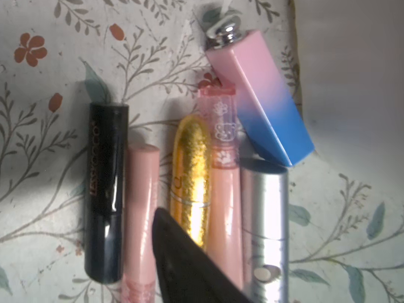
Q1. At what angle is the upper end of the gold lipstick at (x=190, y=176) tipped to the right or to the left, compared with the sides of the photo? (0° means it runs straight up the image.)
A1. To the right by 1 deg.

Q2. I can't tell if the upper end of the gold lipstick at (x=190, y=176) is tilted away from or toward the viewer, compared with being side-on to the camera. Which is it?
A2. Toward the viewer.

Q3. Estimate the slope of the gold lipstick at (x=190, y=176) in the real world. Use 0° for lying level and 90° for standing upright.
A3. 2 deg.

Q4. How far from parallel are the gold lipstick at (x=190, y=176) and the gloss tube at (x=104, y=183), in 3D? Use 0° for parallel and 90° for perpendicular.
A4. 3 deg.

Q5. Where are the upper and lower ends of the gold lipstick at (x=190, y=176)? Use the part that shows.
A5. (x=191, y=114) and (x=190, y=245)

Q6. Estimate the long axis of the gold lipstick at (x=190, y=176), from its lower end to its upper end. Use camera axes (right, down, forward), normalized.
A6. (0.07, -0.97, -0.22)

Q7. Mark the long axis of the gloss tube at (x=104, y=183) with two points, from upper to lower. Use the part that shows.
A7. (x=106, y=103) and (x=103, y=283)

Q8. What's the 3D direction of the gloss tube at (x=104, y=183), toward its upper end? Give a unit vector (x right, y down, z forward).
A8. (0.09, -0.96, -0.26)

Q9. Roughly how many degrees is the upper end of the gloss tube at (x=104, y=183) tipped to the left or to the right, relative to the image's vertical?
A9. To the right by 1 deg.

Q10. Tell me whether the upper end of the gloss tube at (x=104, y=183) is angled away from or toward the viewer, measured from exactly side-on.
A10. Toward the viewer.

